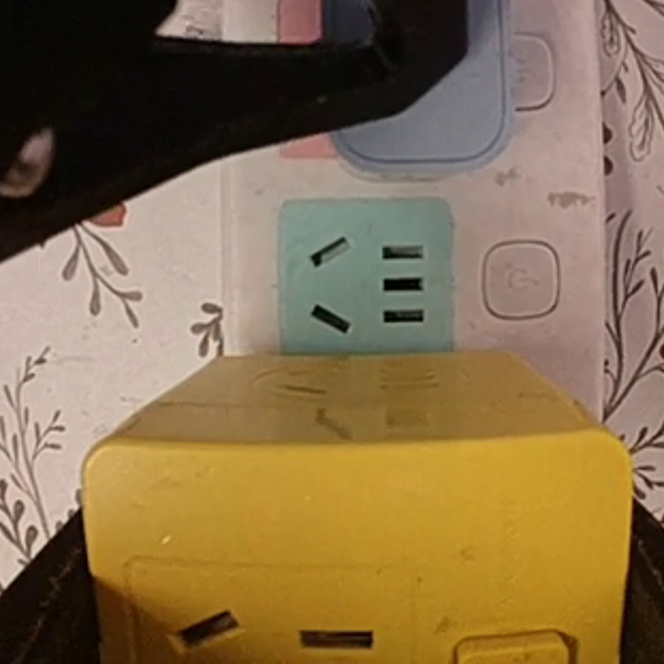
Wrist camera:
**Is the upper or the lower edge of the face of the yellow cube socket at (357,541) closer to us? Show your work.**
Normal (right, down, forward): (-0.06, 0.15, -0.99)
Result: Upper

